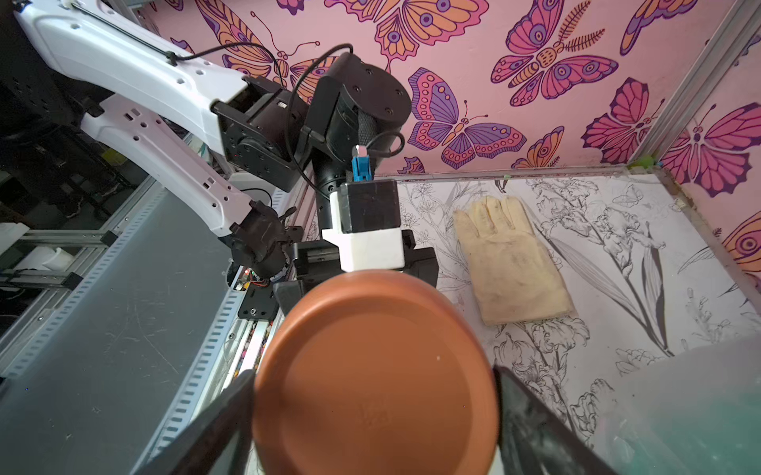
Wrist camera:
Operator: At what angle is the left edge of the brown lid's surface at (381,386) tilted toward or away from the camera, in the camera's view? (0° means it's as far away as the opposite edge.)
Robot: 1° toward
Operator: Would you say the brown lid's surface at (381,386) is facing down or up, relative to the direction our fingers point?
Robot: Up
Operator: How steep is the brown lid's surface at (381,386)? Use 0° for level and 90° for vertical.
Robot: 42°
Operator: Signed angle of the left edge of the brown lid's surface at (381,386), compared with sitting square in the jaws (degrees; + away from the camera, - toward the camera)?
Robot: 0
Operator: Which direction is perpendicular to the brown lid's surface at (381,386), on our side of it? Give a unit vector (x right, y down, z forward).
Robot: x=0.01, y=0.06, z=-1.00
